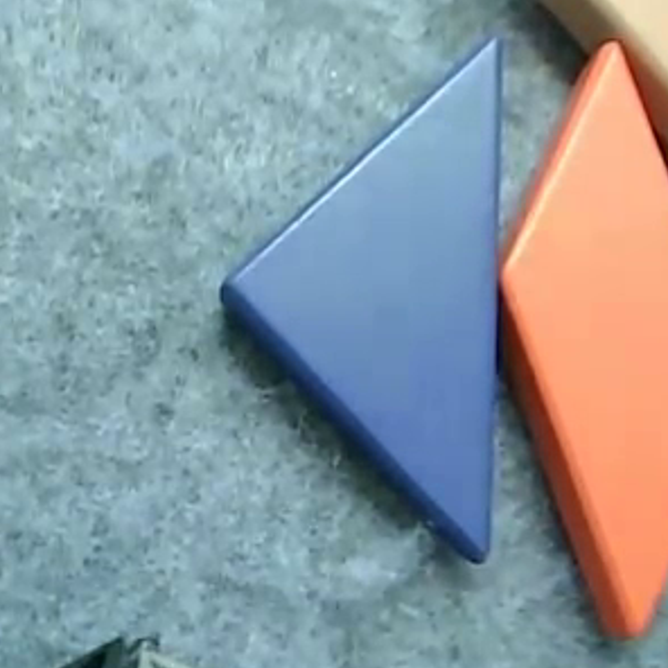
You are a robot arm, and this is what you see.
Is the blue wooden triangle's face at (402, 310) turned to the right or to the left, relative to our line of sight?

right

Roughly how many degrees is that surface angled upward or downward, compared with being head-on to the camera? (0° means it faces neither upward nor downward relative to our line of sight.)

up by 11°

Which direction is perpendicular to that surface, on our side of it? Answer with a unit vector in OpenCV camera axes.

(0.20, -0.17, -0.97)

